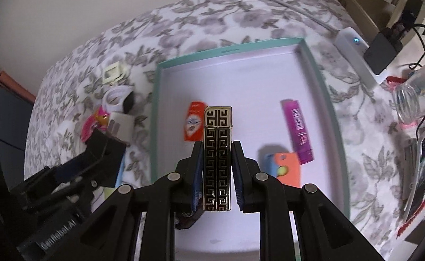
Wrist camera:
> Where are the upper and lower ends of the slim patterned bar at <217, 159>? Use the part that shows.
<217, 106> and <217, 211>
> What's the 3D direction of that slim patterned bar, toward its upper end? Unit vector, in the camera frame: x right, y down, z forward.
[0.01, -1.00, 0.05]
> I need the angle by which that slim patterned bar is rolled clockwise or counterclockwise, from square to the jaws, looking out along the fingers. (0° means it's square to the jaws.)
0°
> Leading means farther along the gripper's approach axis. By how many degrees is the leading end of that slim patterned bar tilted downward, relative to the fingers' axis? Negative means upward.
-63
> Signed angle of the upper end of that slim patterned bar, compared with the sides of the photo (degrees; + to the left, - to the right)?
0
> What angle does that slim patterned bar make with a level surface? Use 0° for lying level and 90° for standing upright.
11°
